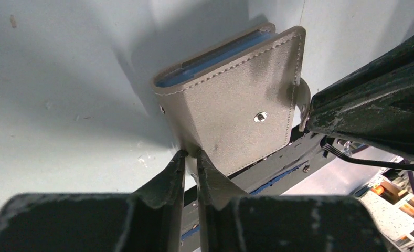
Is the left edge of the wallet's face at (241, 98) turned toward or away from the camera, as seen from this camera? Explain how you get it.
Normal (right, down, forward): (0.38, 0.65, -0.66)
Result: Toward the camera

